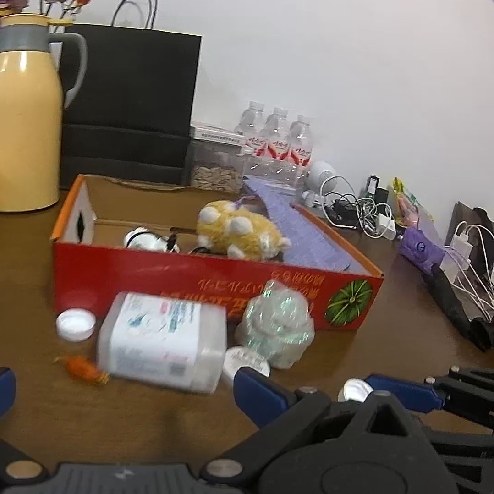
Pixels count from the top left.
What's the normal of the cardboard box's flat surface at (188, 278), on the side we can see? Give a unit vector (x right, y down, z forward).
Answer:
[0.32, 0.46, -0.83]
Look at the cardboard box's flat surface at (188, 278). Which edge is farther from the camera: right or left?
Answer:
right
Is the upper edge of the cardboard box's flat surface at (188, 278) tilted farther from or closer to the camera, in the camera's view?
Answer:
closer
